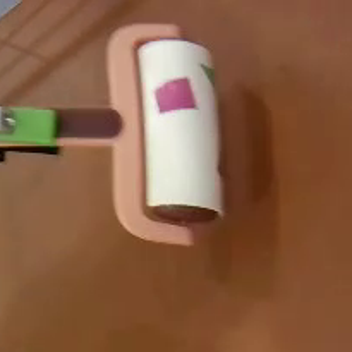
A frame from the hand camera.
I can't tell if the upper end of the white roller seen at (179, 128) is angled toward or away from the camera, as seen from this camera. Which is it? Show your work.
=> Ends: upper (172, 39); lower (180, 216)
Axis, lower to upper (right, down, forward): x=0.04, y=-0.98, z=0.21
Result: Away.
